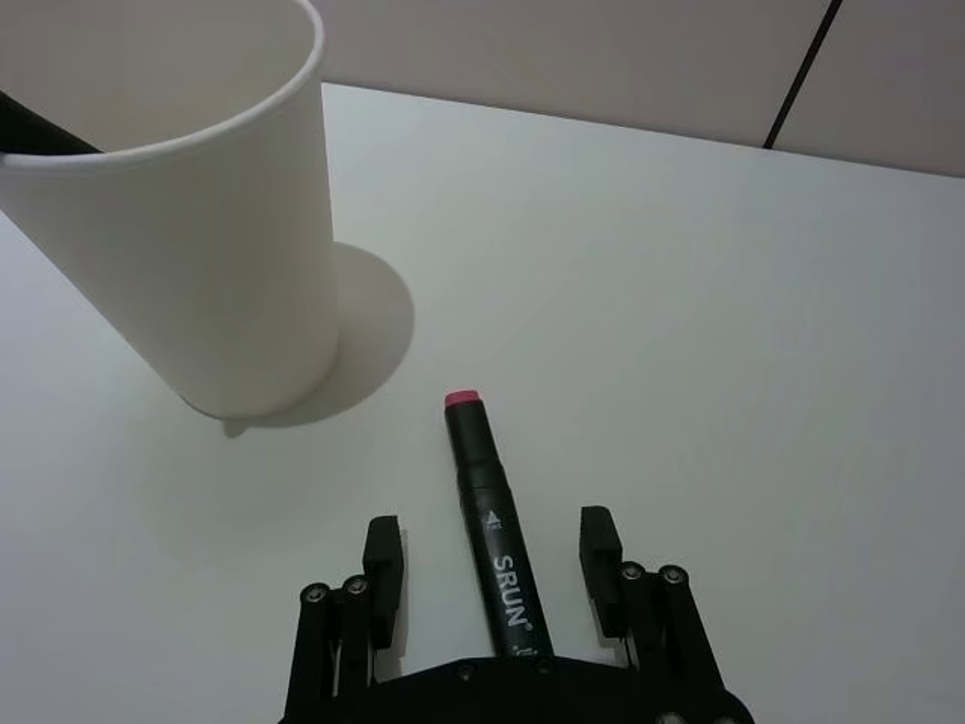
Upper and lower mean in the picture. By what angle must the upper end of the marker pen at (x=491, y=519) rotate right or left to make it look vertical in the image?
Turn it 14° right
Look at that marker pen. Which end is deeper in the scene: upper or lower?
The upper end
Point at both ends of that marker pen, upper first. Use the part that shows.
(x=460, y=391) and (x=526, y=662)
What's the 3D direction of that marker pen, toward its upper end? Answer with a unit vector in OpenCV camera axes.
(-0.22, -0.79, 0.57)
